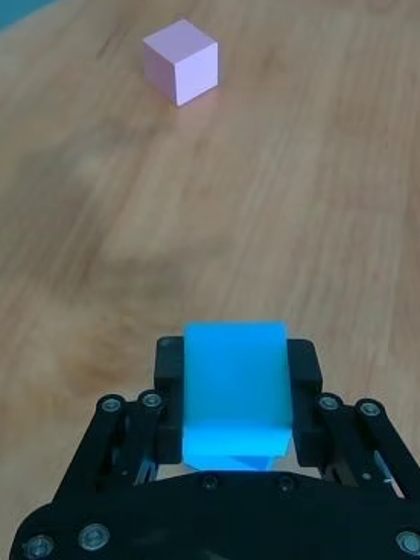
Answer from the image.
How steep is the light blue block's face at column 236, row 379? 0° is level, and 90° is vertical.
8°
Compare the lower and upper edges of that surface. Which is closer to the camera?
Lower
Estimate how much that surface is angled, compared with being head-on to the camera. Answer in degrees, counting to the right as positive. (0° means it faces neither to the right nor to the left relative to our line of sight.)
6
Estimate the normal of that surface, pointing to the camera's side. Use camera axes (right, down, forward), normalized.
[0.05, -0.64, -0.77]
